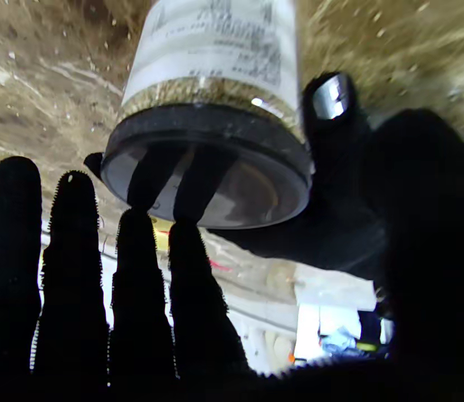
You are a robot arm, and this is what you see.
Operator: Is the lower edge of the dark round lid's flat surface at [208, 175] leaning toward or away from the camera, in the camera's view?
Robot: away from the camera
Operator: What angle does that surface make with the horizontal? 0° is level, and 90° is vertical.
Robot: 8 degrees
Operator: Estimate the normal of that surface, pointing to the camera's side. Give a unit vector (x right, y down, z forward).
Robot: (-0.04, 0.84, -0.55)
